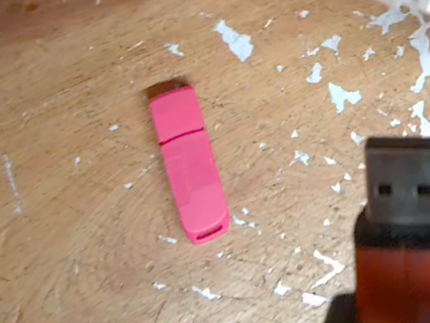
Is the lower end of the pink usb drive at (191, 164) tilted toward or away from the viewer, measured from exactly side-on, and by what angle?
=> 8 deg away
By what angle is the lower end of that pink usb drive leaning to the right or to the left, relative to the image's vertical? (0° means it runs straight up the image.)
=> 14 deg right
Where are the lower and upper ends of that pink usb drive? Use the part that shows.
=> (210, 240) and (172, 90)
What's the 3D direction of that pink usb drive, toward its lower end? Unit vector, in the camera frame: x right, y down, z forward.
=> [0.29, 0.95, 0.15]
